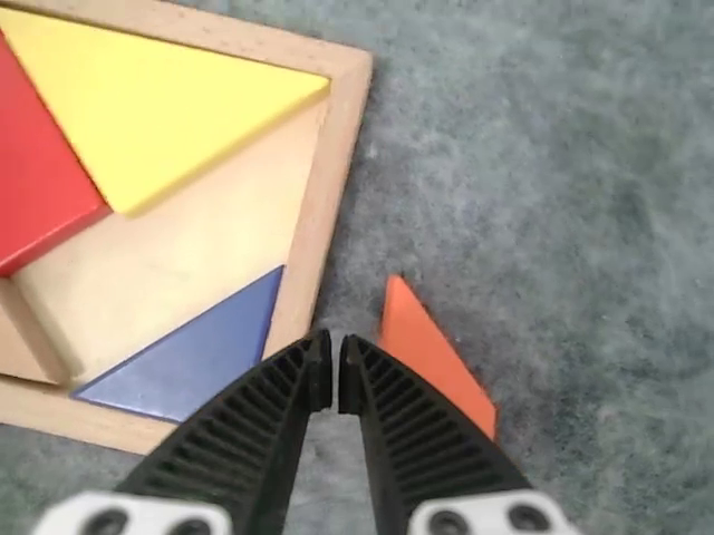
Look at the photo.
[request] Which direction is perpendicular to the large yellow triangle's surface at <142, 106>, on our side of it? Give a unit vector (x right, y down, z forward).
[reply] [0.04, 0.00, -1.00]
